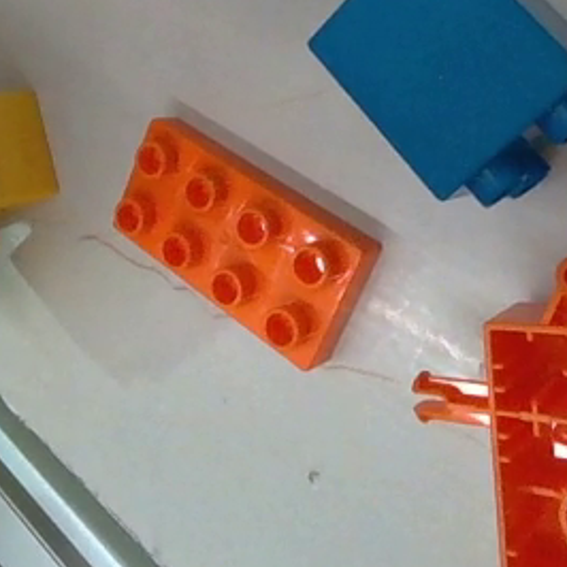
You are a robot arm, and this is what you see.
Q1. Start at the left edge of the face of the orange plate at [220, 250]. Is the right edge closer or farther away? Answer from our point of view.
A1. Closer.

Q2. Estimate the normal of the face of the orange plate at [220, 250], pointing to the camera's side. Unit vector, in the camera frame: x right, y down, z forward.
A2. (-0.49, 0.14, -0.86)

